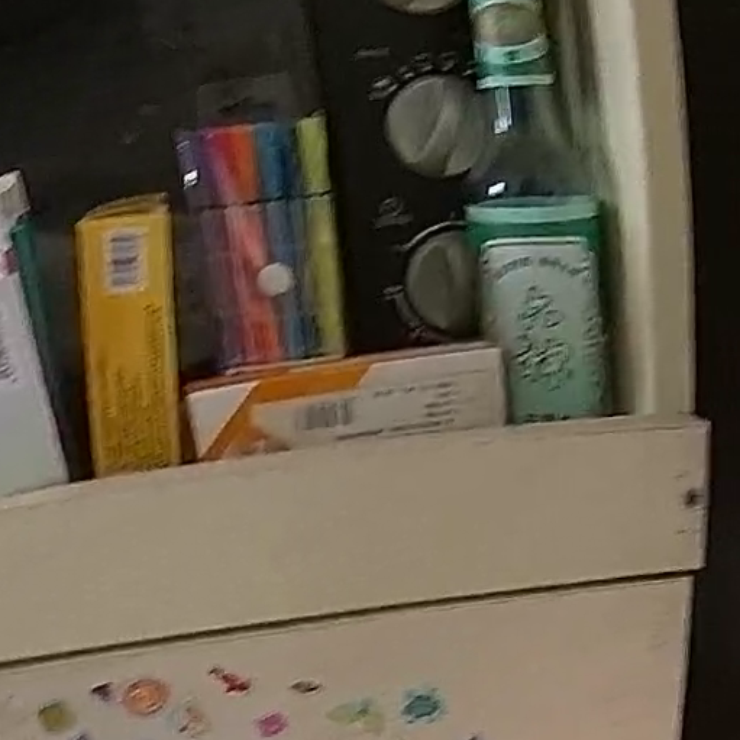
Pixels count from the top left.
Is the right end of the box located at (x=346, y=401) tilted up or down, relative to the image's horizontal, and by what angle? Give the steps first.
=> Ends: right (x=505, y=381); left (x=188, y=426)
Result: up by 8°
